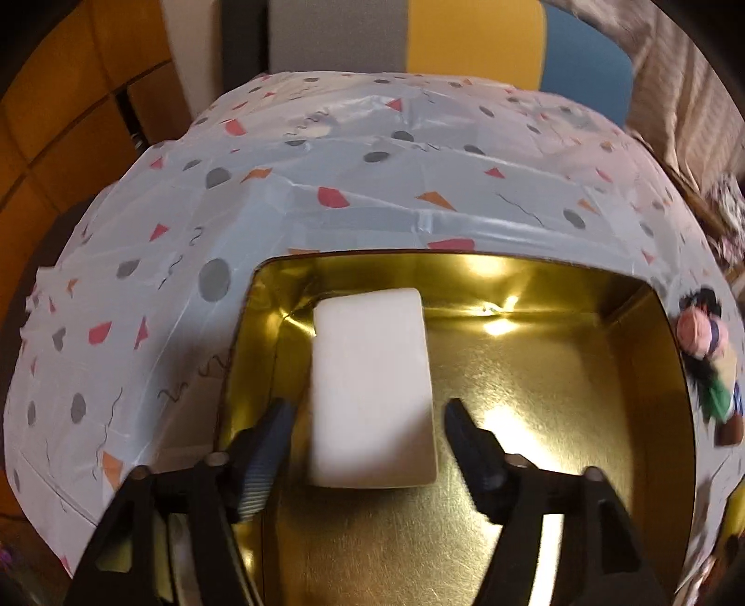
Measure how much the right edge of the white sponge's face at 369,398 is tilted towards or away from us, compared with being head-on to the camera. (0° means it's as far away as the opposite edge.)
5 degrees towards
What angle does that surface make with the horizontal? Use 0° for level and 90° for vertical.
8 degrees
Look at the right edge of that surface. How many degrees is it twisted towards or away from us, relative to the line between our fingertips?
7 degrees towards
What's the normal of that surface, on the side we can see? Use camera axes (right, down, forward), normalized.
(-0.08, -0.43, -0.90)
